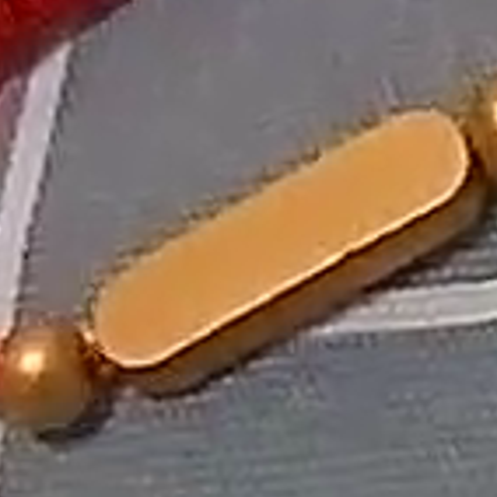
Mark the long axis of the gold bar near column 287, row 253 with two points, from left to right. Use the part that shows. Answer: column 101, row 358 and column 475, row 151
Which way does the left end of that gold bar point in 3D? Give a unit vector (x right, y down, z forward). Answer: x=-0.88, y=0.47, z=0.10
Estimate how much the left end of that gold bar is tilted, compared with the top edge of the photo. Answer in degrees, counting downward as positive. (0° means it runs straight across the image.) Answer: 29
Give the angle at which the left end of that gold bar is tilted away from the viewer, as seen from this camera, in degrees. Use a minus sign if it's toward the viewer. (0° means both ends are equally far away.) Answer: 5
